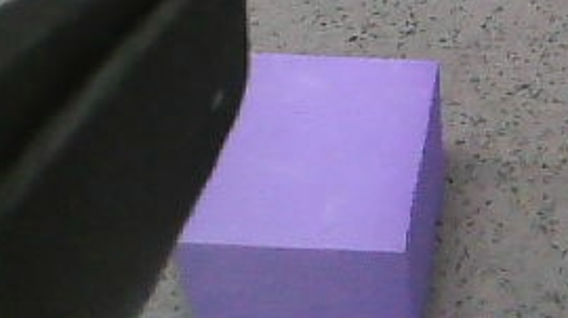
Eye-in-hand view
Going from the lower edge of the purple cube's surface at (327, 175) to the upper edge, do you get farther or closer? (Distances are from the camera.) farther
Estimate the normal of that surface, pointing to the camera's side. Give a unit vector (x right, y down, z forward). [-0.14, -0.57, -0.81]
